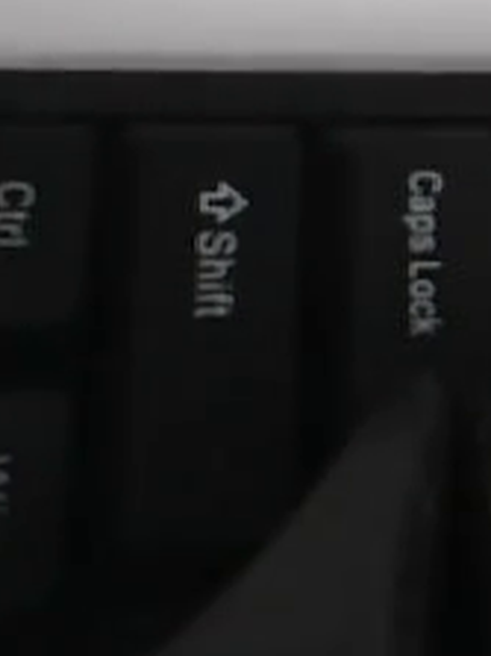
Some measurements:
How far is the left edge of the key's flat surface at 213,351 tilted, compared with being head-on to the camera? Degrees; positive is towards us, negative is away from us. -6
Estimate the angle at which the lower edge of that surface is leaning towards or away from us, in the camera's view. 12 deg towards.
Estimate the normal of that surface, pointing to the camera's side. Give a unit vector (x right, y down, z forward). (-0.08, -0.22, -0.97)
